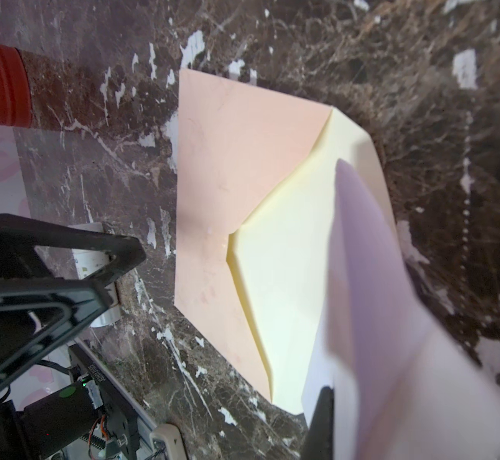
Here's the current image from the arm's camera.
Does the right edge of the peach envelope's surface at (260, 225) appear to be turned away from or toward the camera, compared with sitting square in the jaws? Toward
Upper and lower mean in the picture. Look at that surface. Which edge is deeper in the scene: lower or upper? Lower
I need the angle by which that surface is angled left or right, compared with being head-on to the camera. Left by 48 degrees
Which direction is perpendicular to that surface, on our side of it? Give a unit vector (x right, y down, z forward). [-0.76, 0.16, -0.63]
